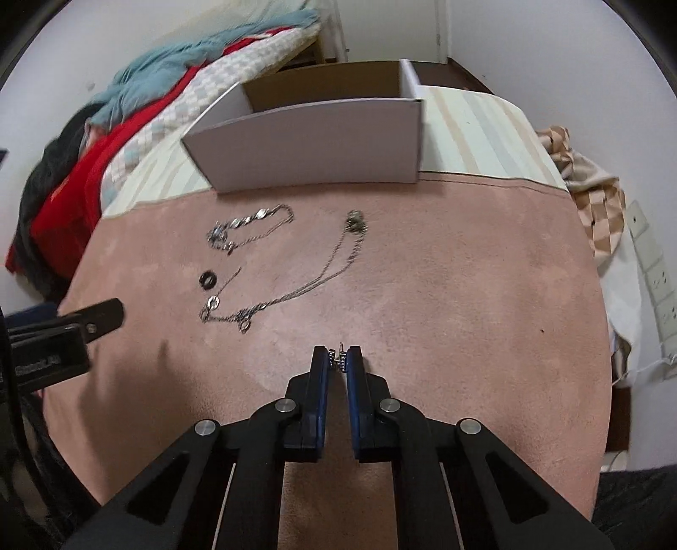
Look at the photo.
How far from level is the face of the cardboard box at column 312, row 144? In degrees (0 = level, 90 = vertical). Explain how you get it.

Normal (right, down, forward): (-0.12, 0.87, -0.47)
Up: (-0.15, -0.49, -0.86)
Result: 90 degrees

